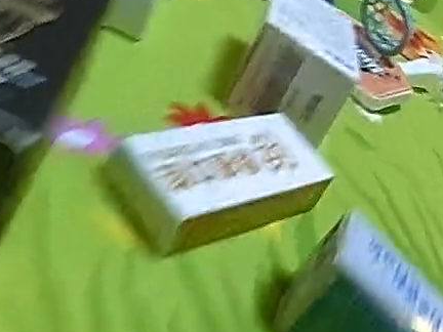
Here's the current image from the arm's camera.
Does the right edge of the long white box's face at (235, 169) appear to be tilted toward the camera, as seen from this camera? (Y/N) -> N
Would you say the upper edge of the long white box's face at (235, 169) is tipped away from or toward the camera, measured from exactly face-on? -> away from the camera
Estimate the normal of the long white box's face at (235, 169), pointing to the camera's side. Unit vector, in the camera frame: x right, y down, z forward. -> (0.49, -0.68, -0.55)
